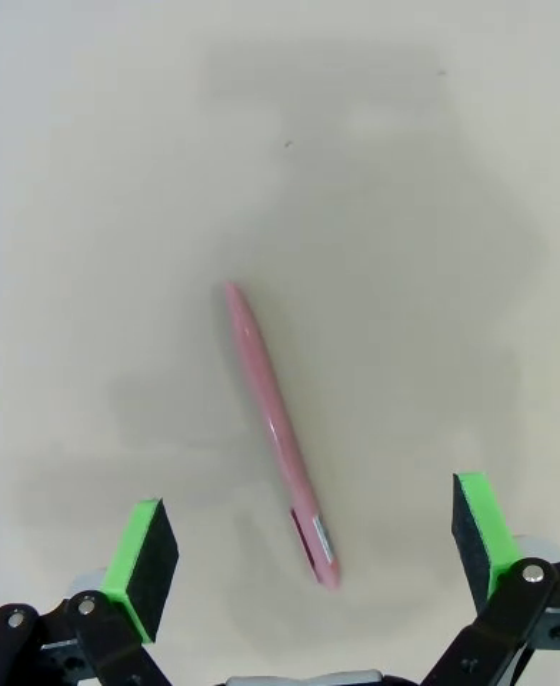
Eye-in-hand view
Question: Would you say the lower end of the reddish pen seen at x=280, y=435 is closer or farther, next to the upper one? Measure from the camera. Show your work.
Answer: Ends: lower x=332, y=589; upper x=231, y=281
Axis, upper to lower (right, down, forward): [0.27, 0.92, 0.29]
Result: farther

